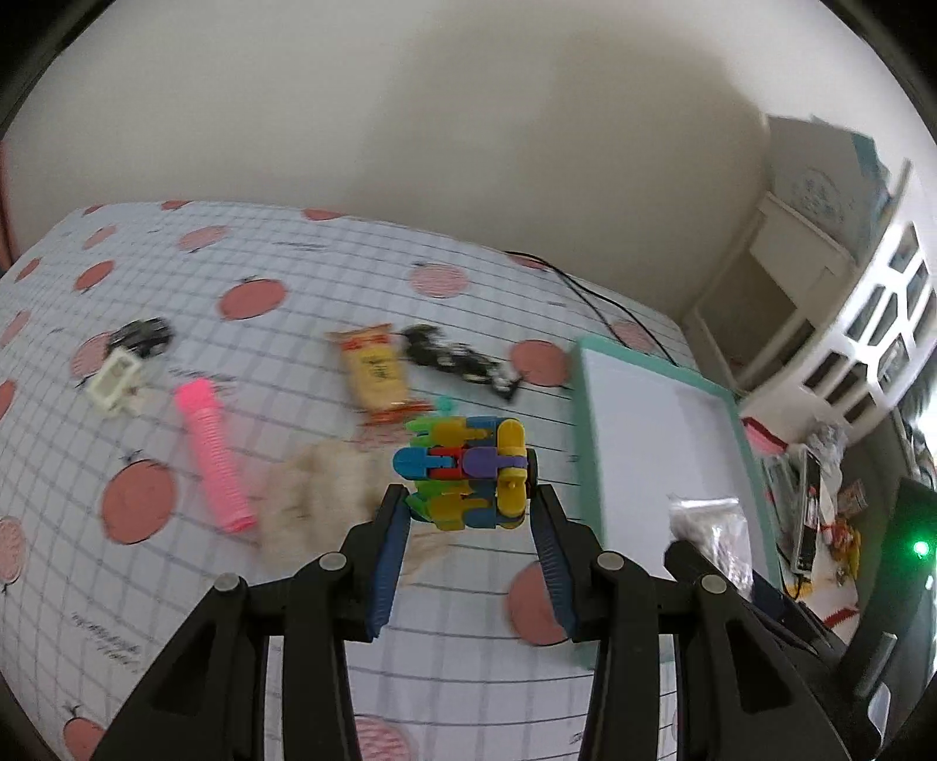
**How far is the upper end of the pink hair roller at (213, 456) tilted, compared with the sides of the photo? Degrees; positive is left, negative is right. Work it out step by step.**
Ends: upper (196, 379); lower (238, 531)
Result: 15

